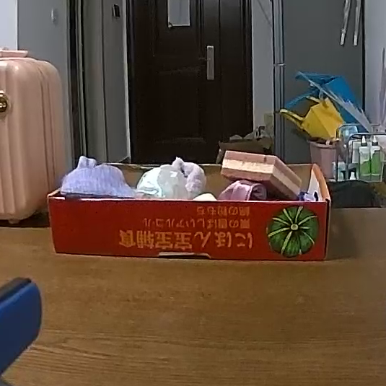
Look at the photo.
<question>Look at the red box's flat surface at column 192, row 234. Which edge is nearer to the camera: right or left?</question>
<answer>The right edge.</answer>
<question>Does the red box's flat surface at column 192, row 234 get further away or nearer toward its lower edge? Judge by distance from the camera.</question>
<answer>Further away.</answer>
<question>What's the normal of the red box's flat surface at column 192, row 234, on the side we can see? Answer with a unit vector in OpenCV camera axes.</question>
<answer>(-0.15, 0.28, -0.95)</answer>
